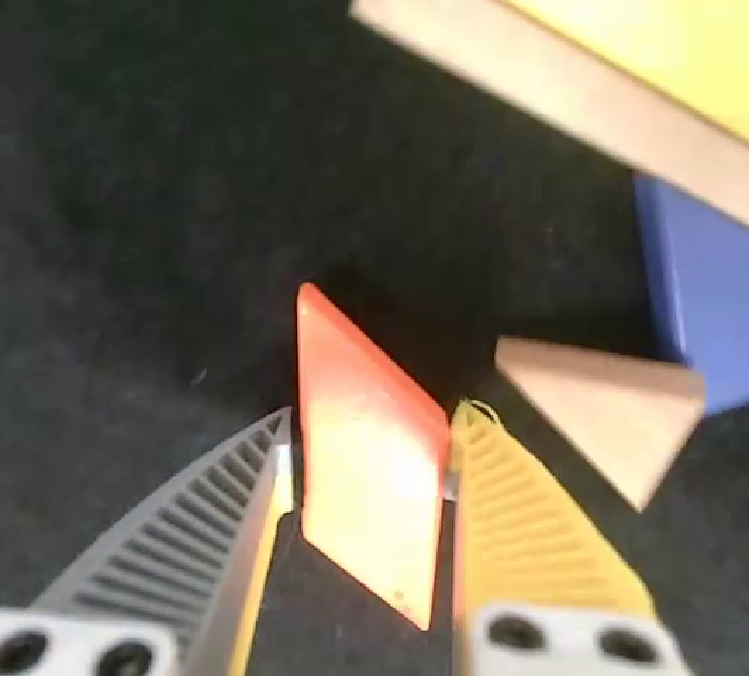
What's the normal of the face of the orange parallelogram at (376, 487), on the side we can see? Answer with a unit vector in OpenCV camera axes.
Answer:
[-0.04, 0.40, -0.91]
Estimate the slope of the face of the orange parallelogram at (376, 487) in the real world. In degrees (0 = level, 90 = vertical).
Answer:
8°
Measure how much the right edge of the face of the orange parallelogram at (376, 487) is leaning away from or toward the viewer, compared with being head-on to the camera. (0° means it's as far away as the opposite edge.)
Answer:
3° toward the viewer
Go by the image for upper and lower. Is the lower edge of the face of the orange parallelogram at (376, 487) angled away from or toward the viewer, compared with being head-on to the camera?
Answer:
away from the viewer
